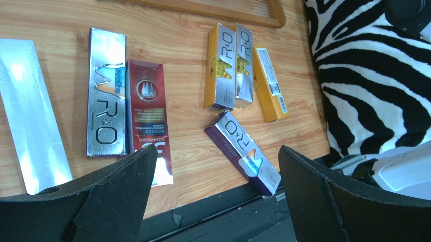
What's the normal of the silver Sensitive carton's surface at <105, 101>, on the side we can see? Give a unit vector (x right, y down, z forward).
(0.56, -0.25, -0.79)

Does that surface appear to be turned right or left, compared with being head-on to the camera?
right

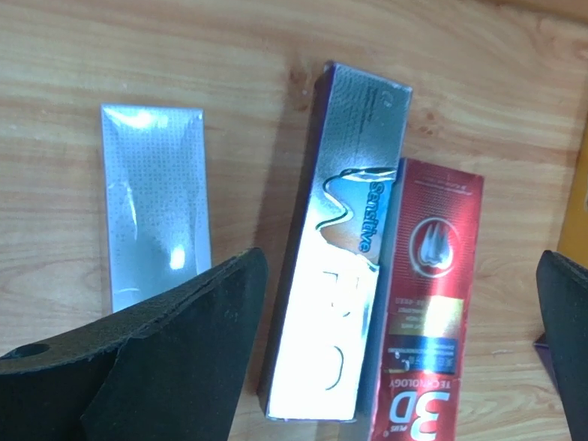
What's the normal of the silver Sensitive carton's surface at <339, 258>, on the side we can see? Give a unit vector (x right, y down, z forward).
(0.25, -0.03, -0.97)

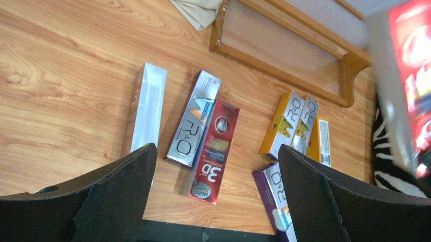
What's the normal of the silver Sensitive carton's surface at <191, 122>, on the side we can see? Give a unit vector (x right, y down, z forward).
(0.46, -0.23, -0.86)

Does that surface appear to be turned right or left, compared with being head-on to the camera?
right

